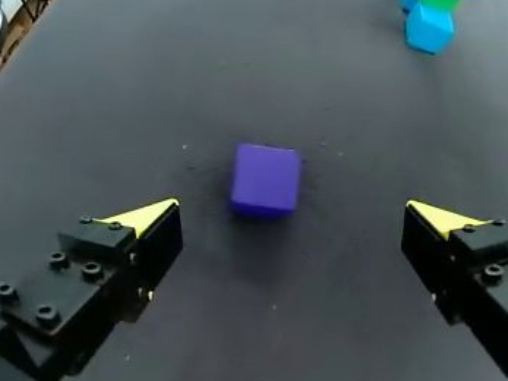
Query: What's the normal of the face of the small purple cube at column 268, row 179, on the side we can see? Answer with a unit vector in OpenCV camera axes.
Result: (0.05, -0.25, -0.97)
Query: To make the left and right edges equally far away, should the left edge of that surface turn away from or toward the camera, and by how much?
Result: Turn it 6° away from the camera.
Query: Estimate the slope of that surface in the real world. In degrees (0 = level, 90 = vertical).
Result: 3°.
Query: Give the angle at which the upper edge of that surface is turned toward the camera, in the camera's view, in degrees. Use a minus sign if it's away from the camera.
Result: -17
